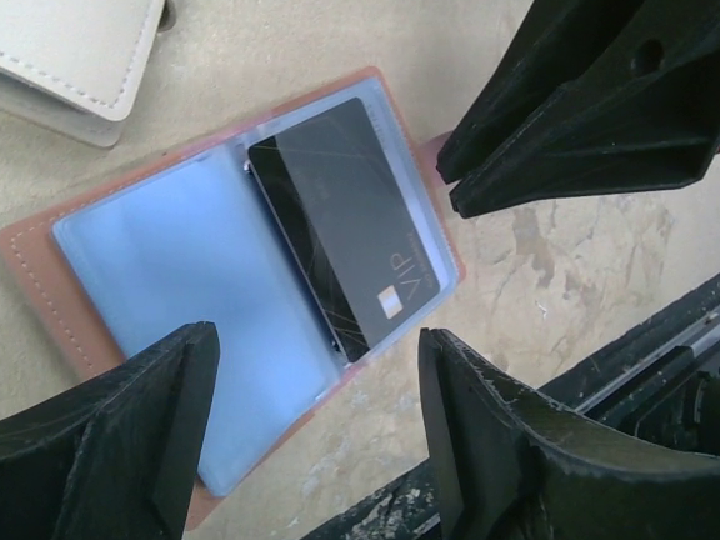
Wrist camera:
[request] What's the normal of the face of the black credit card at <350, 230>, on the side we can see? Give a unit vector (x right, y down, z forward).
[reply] x=0.60, y=-0.01, z=-0.80
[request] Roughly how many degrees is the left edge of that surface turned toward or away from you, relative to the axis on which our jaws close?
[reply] Toward by 35°.
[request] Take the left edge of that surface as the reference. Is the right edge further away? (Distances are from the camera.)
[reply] Yes.
